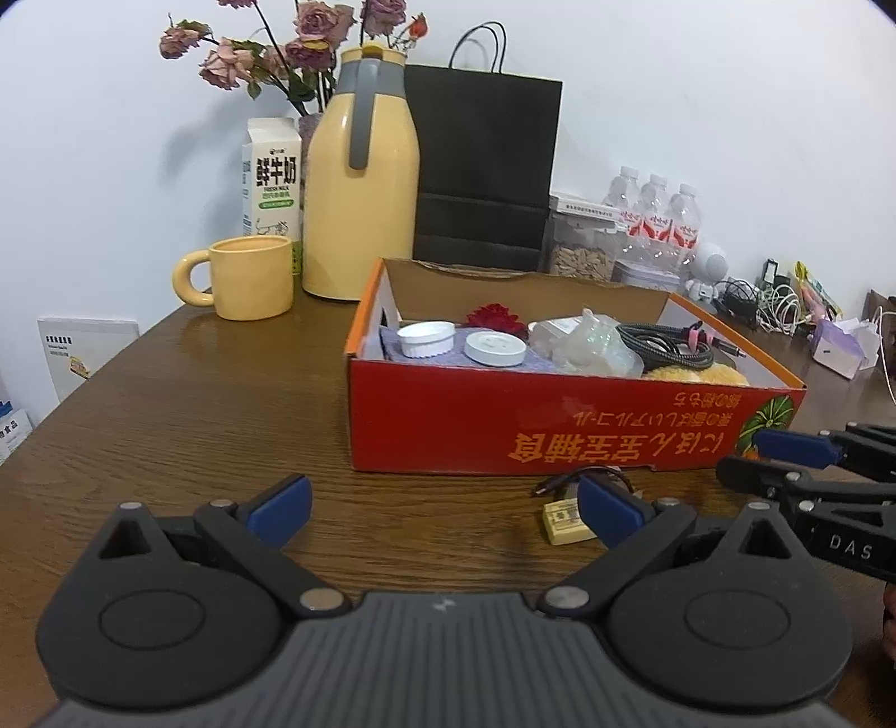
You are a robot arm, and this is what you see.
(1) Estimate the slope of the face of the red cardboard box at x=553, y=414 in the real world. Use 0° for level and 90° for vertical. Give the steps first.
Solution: Normal (right, down, forward): [0.07, 0.49, -0.87]
Up: [0.10, -0.89, -0.44]
Result: 87 degrees.
